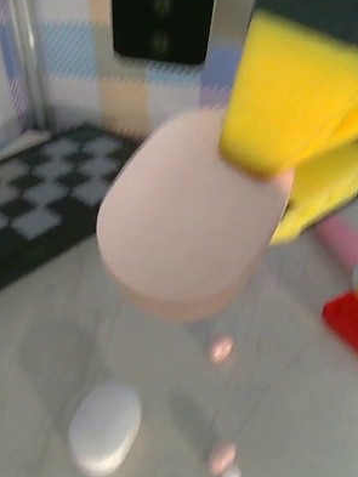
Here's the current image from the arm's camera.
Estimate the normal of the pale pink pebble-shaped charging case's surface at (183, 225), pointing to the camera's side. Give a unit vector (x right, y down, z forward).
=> [-0.01, -0.37, -0.93]
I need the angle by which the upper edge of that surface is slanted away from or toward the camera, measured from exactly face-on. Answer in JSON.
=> {"direction": "away", "degrees": 23}
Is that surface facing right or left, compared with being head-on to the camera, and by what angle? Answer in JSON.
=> {"direction": "none", "degrees": 0}
